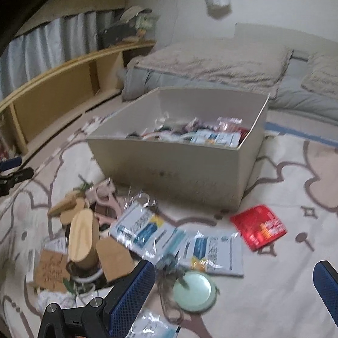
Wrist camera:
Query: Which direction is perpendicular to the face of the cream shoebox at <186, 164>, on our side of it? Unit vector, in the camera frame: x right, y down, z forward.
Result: (-0.48, 0.62, -0.62)
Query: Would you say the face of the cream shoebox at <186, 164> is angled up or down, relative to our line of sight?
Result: down
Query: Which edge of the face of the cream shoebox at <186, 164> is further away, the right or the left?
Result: the left edge
